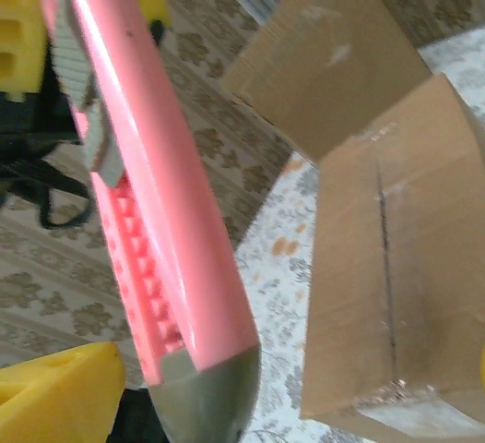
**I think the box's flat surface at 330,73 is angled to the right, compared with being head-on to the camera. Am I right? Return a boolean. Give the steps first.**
Normal (right, down, forward): [0.28, 0.42, -0.87]
Result: True

